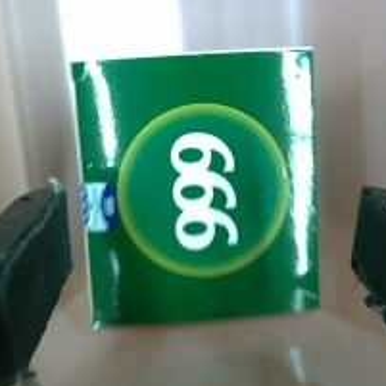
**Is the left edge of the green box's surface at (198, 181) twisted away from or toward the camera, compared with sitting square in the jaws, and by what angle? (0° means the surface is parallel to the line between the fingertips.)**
Toward the camera by 2 degrees.

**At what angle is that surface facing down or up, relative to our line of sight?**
Down by 6 degrees.

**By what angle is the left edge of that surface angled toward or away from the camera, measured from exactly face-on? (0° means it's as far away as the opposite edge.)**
Toward the camera by 6 degrees.

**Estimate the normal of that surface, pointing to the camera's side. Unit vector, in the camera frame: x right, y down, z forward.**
x=0.09, y=0.12, z=-0.99

